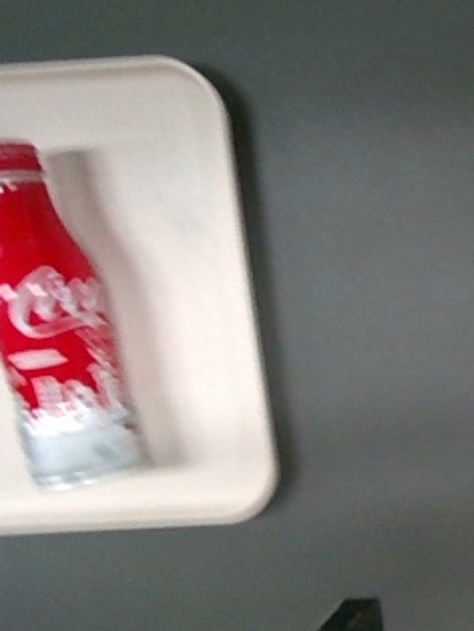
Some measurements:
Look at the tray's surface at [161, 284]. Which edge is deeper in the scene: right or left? Left.
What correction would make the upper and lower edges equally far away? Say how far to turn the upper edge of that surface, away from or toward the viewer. Turn it away from the viewer by 4°.
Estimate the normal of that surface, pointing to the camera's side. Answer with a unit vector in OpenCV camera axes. x=-0.47, y=0.09, z=-0.88
